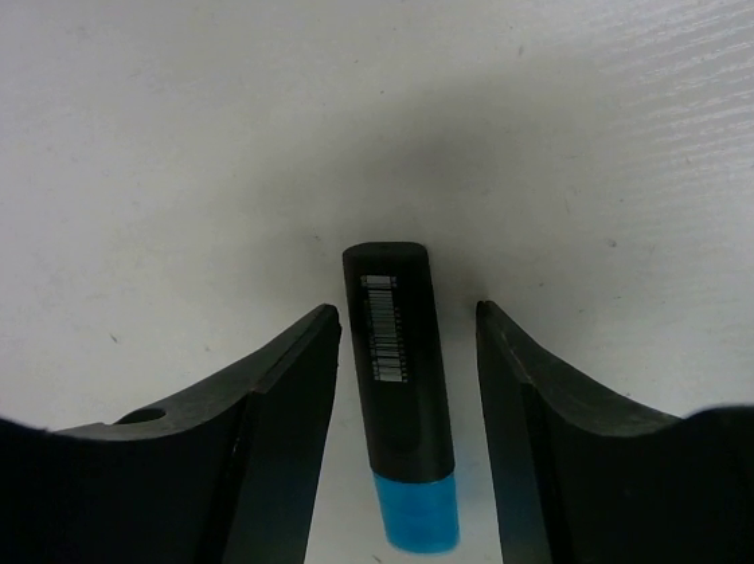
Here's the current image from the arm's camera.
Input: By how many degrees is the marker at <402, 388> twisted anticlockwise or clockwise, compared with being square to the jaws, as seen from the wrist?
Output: 7° anticlockwise
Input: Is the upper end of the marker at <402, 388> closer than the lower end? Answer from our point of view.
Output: yes
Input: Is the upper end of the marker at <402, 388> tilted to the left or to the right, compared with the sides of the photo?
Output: to the left
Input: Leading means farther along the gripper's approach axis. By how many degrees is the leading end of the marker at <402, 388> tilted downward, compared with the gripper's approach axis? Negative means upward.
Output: -56
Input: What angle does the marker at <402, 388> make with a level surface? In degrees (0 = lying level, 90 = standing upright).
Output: 5°
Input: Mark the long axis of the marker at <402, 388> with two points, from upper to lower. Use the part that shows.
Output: <380, 241> and <428, 554>
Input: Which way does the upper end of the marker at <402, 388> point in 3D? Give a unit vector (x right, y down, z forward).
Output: [-0.15, -0.93, -0.33]
